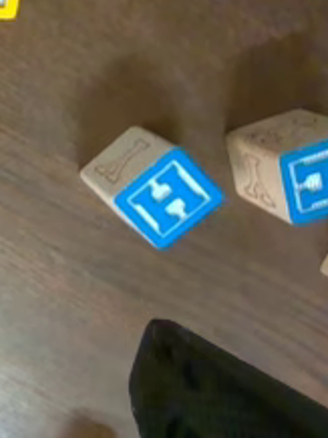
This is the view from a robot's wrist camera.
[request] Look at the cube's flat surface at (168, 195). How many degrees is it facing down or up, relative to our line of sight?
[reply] Down by 22 deg
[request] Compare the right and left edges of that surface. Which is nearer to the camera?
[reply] The left edge
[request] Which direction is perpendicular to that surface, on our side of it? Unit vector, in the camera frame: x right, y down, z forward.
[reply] [0.44, 0.37, -0.82]
